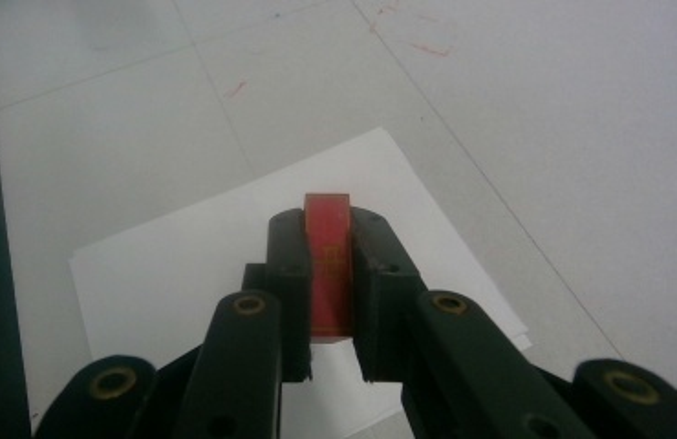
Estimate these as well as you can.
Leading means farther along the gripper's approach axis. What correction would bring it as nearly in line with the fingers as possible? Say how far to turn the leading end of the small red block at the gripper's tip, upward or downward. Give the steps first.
Ends: upper (327, 193); lower (334, 339)
Axis, lower to upper (right, down, forward): x=-0.05, y=-0.93, z=0.36
Fingers: x=-0.12, y=-0.31, z=0.94
Result: Turn it down by 50 deg
